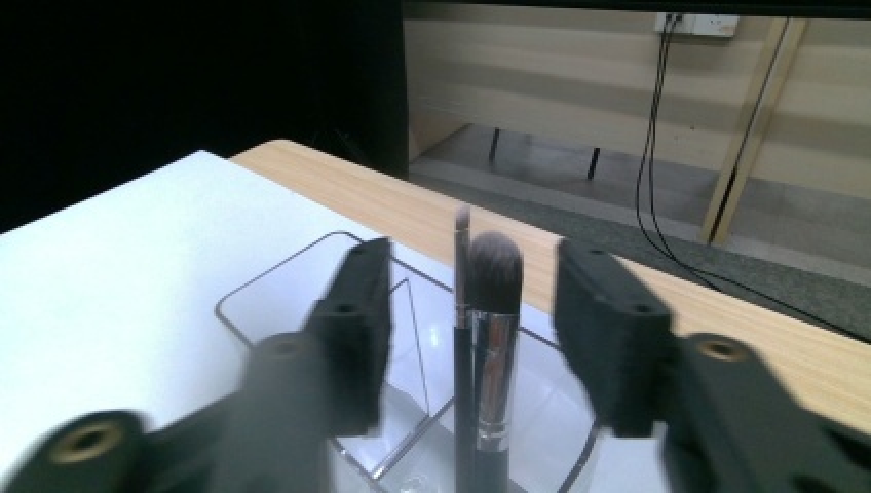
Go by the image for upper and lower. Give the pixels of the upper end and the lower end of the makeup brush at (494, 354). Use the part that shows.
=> (496, 233) and (492, 492)
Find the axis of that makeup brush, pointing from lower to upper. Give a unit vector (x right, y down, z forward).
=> x=0.00, y=-0.99, z=-0.12
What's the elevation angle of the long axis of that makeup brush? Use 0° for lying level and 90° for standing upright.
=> 60°.
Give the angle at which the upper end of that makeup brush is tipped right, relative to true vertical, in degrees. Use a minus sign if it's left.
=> 1
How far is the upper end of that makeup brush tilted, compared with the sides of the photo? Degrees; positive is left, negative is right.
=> -1
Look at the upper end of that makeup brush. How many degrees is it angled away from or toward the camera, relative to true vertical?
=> 30° away from the camera.
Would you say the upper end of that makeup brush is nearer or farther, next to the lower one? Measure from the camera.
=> Nearer.
